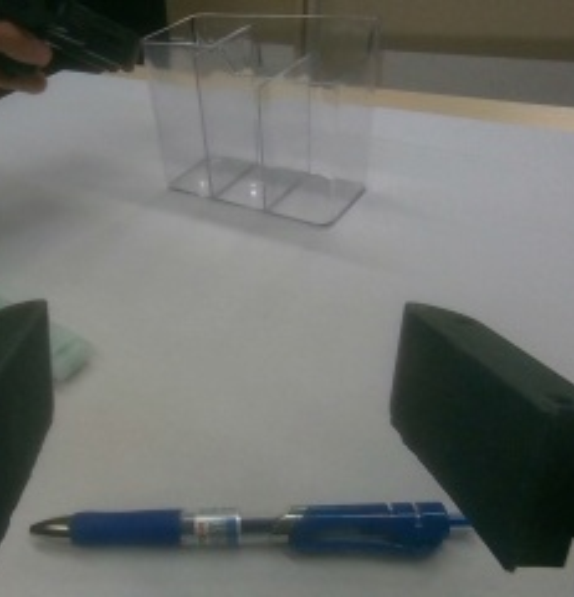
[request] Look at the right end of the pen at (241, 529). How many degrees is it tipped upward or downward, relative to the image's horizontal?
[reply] 0°.
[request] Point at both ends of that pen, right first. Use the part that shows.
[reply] (469, 529) and (31, 529)
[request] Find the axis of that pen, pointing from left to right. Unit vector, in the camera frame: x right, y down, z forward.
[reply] x=1.00, y=-0.06, z=0.06
